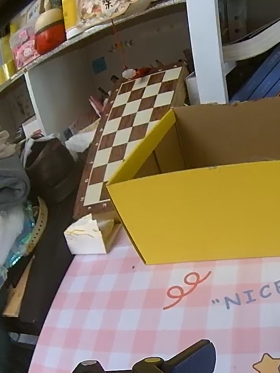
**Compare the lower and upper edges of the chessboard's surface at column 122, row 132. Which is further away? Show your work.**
Normal (right, down, forward): [-0.50, -0.44, -0.75]
Result: upper

